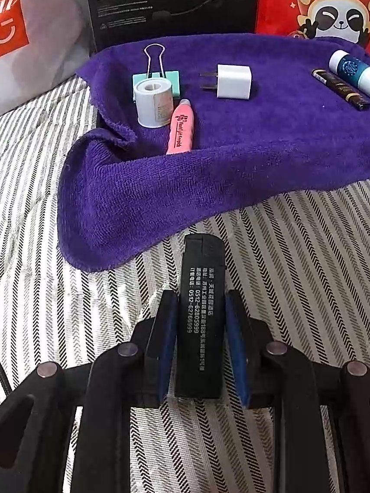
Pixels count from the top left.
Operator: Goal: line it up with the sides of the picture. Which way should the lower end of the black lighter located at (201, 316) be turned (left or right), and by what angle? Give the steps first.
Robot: Ends: lower (196, 398); upper (205, 234)
Result: turn it 3 deg right
